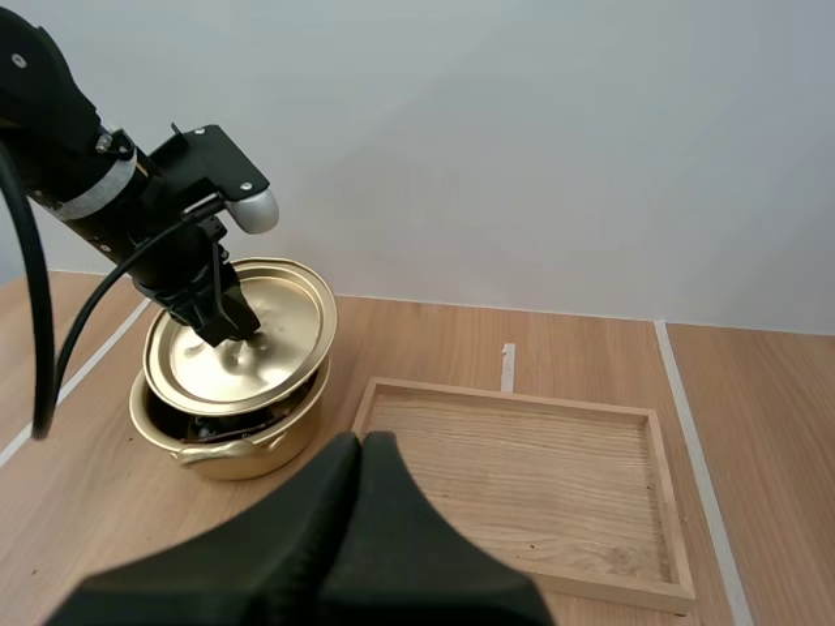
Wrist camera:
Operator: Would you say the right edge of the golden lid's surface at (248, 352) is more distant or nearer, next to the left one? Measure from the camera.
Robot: nearer
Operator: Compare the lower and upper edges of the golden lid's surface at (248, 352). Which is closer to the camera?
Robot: lower
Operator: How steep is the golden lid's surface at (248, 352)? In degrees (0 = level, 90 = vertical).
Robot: 10 deg
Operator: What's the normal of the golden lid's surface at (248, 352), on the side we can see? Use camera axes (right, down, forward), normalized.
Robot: x=-0.09, y=-0.66, z=-0.75
